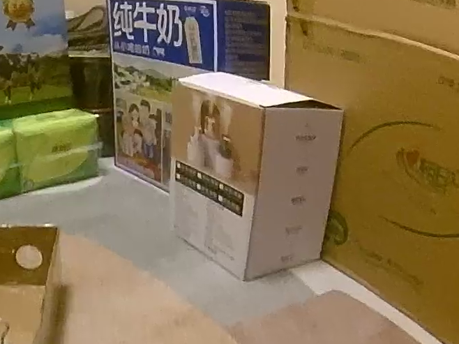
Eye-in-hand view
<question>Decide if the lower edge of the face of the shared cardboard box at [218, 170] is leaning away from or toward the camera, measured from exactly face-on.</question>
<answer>Away from the camera</answer>
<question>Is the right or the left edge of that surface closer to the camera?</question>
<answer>The right edge</answer>
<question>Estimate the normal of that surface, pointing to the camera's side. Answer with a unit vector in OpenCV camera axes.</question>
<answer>x=-0.72, y=0.13, z=-0.69</answer>
